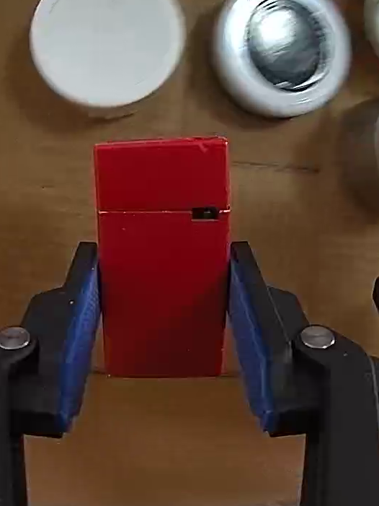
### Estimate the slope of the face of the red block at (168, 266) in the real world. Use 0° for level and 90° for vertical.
11 degrees

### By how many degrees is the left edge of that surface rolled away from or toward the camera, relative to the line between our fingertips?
0 degrees

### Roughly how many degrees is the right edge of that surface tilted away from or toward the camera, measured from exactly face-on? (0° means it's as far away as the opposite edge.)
Away by 1 degree

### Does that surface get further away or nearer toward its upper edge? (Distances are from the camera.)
Nearer

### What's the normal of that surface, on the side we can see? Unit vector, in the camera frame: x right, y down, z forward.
(0.07, 0.34, -0.94)

